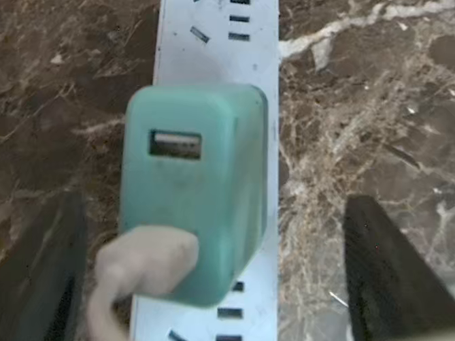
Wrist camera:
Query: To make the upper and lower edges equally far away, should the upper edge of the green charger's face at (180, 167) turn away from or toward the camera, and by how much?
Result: turn it away from the camera by 7 degrees
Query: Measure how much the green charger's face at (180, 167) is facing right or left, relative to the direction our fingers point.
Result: left by 11 degrees
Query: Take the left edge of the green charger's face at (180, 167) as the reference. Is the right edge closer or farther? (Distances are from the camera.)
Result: closer
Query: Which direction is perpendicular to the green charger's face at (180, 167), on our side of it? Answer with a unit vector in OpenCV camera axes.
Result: (-0.10, 0.13, -0.99)
